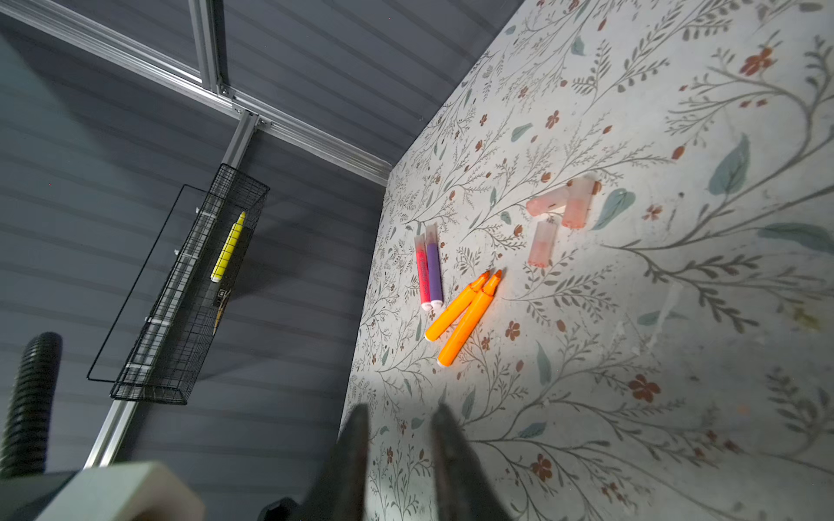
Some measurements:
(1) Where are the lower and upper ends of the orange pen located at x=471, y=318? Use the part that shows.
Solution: x=441, y=366 and x=501, y=271
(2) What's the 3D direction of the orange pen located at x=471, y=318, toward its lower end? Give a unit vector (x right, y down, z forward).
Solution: x=-0.46, y=0.83, z=0.32
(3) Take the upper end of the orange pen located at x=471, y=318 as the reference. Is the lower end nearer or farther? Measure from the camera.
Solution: farther
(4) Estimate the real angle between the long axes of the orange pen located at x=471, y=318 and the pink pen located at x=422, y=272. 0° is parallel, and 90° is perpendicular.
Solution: 70°
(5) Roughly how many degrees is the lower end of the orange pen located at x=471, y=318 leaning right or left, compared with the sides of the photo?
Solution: 33° left
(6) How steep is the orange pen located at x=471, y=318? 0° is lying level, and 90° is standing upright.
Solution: 1°
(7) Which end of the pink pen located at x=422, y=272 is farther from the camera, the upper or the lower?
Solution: the upper end
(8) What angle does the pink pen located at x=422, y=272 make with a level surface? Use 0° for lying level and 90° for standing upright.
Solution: 2°
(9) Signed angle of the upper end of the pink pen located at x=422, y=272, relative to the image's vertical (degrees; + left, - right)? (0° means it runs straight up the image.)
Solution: 5
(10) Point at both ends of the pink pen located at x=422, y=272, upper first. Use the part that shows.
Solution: x=419, y=234 and x=426, y=310
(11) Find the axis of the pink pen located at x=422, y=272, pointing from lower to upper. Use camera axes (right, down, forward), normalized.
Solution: x=-0.06, y=-0.72, z=0.69
